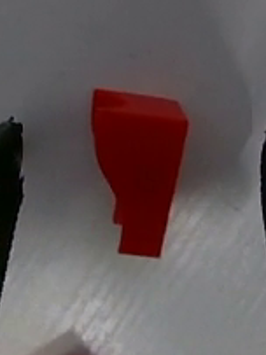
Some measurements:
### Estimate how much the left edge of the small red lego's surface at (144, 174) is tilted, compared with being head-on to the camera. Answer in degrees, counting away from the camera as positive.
-7

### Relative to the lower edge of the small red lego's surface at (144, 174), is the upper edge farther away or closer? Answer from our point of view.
Closer

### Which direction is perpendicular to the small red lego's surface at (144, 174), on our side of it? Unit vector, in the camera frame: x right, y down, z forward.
(0.10, 0.40, -0.91)

